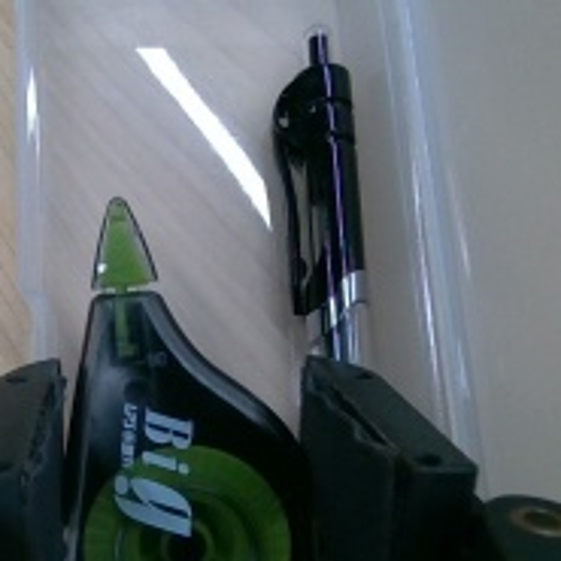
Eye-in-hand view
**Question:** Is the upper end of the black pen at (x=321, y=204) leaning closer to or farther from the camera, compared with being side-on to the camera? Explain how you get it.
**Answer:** Ends: upper (x=308, y=33); lower (x=333, y=360)
Axis, lower to upper (right, down, forward): [-0.08, -0.99, 0.15]
Result: Farther from the camera

